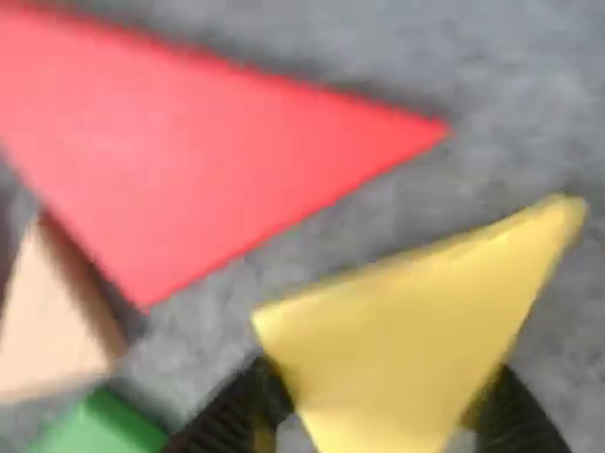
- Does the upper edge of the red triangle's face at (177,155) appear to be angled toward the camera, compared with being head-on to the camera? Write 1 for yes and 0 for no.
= 1
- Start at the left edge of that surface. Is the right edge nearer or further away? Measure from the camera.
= Nearer
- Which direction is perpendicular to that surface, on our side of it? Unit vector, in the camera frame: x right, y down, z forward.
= [-0.16, 0.32, -0.93]
